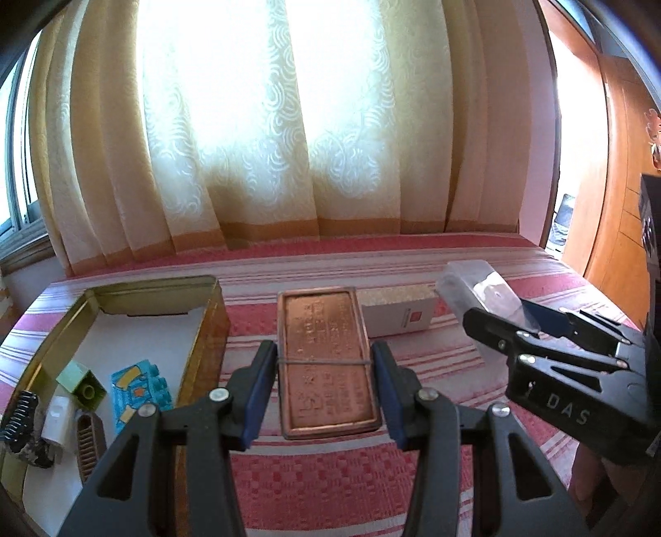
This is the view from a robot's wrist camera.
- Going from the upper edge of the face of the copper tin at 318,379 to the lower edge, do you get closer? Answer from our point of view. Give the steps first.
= Normal (right, down, forward): x=0.02, y=-0.67, z=-0.74
Result: Yes.
